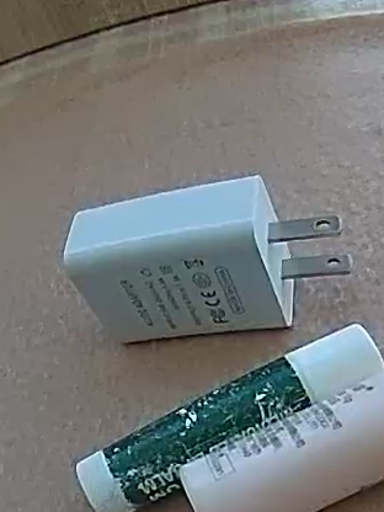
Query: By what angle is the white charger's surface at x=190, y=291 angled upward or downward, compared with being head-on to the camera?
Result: 46° down
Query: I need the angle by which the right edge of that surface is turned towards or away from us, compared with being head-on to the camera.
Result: 11° towards
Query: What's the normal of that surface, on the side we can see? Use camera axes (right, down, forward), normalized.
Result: (-0.13, 0.69, -0.72)
